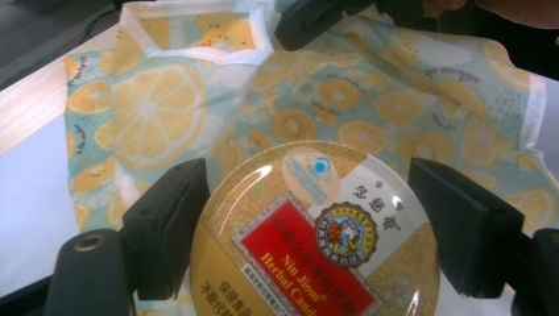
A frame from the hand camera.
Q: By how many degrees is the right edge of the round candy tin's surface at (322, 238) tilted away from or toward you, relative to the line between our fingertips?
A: 0 degrees
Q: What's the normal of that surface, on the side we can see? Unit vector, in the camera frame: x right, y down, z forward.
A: (-0.01, -0.21, -0.98)
